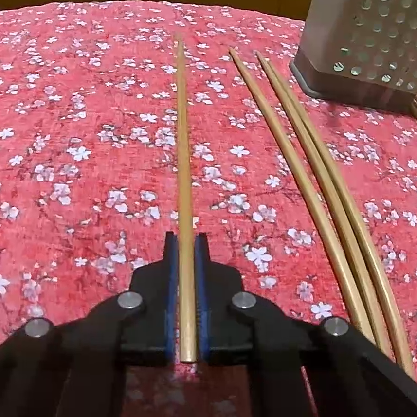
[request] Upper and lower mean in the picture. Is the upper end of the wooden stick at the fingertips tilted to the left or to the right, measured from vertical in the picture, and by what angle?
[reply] left by 2 degrees
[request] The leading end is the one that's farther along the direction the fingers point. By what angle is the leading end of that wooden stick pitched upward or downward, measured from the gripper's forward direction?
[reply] up by 30 degrees
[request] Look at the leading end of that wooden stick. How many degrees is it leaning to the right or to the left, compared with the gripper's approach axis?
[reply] left by 1 degree
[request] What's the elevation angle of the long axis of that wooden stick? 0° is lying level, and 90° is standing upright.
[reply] 5 degrees
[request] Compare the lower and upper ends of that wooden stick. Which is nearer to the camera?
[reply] lower
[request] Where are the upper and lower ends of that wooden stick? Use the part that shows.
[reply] (180,38) and (189,363)
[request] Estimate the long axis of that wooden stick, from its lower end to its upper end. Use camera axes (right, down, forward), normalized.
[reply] [-0.07, -0.79, 0.60]
